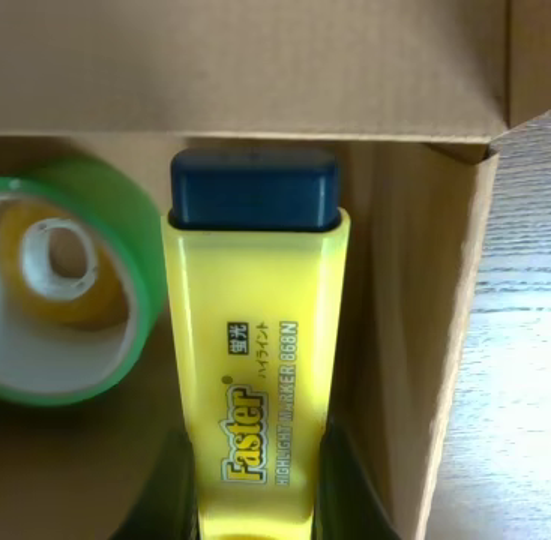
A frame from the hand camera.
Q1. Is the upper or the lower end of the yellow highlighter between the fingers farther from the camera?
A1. lower

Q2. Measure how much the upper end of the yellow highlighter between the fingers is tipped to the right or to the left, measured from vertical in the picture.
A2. 0°

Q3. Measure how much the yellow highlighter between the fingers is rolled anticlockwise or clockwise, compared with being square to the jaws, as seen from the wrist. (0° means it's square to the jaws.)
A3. 0°

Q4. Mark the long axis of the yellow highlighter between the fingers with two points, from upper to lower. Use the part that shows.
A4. [258, 150] and [255, 539]

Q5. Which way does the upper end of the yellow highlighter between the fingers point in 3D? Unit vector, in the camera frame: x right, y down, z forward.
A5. [0.02, -0.92, -0.39]

